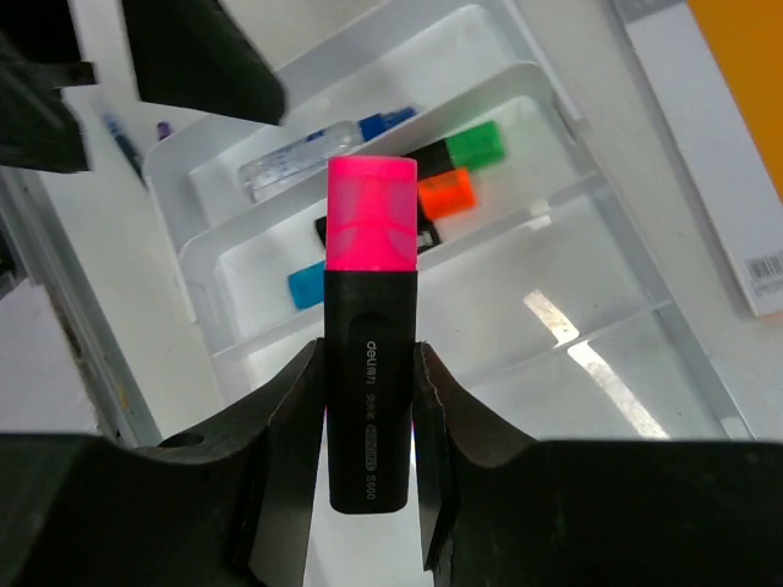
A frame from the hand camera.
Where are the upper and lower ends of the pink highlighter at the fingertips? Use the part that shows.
(367,157) and (369,512)
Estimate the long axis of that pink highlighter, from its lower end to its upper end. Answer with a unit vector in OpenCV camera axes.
x=0.00, y=-1.00, z=-0.05
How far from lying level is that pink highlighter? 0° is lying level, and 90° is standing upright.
12 degrees
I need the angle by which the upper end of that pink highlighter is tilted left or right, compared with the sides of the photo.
0 degrees
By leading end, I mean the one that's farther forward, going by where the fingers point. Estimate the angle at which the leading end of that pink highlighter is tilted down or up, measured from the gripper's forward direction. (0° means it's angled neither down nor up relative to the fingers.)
Up by 43 degrees
